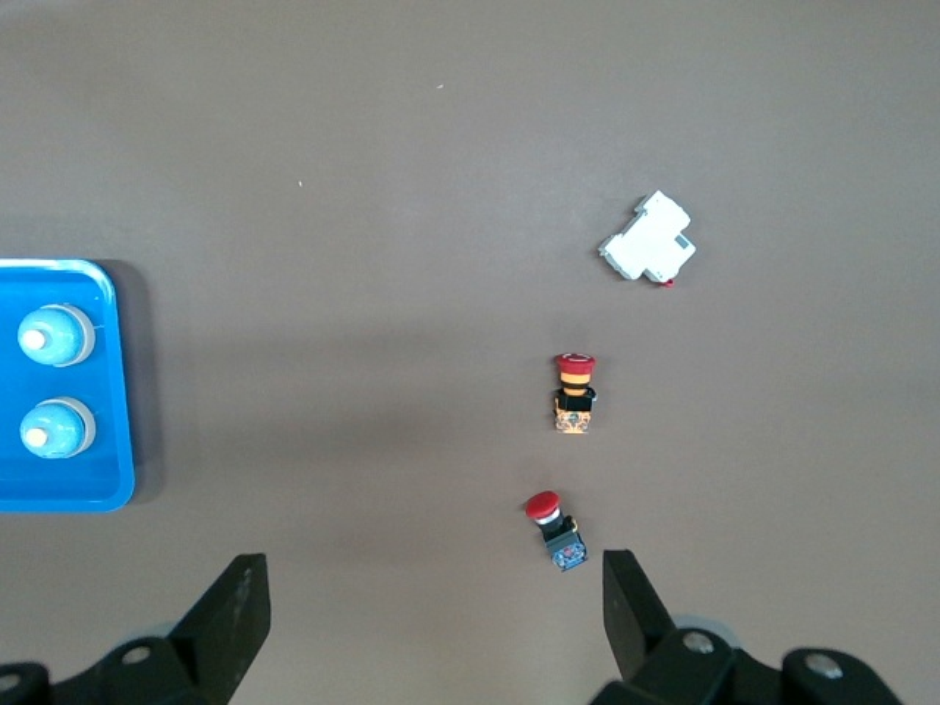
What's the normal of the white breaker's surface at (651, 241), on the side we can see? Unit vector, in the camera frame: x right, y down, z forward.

x=-0.02, y=0.15, z=-0.99

